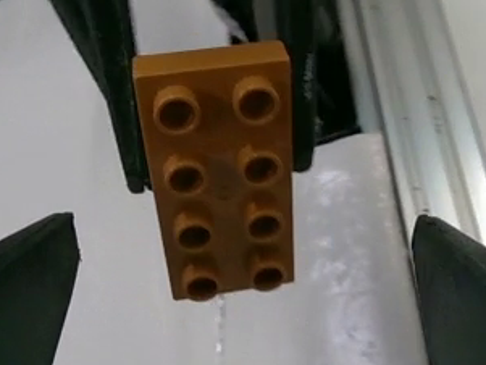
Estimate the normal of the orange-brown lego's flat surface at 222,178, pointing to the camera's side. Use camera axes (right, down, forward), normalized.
[0.11, 0.54, -0.84]

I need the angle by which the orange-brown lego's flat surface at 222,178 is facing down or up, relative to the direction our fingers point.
up by 20°

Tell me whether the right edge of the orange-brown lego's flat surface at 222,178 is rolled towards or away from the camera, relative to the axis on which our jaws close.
away

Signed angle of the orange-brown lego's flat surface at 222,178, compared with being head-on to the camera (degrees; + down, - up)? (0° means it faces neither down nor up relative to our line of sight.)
32

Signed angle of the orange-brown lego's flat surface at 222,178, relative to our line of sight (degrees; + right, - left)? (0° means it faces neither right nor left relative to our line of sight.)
6

